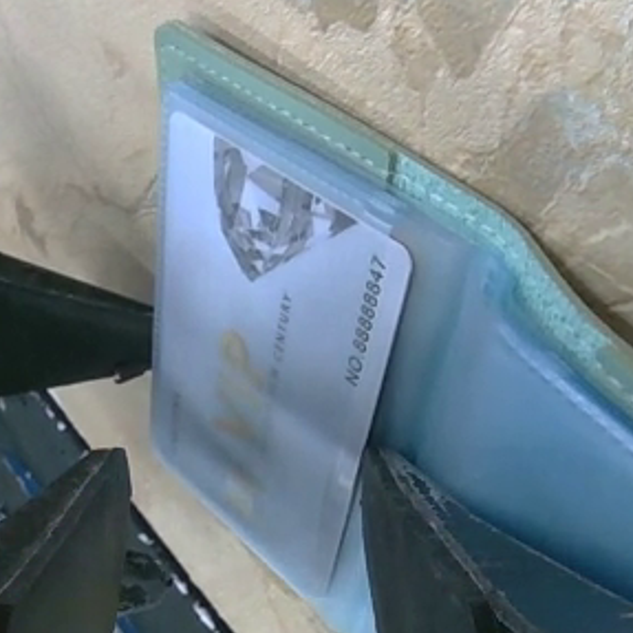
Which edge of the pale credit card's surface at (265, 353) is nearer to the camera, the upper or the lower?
upper
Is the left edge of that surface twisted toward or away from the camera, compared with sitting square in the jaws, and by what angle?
47° away
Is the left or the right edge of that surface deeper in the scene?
left
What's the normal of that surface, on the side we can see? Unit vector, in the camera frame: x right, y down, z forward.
(-0.69, 0.35, -0.63)
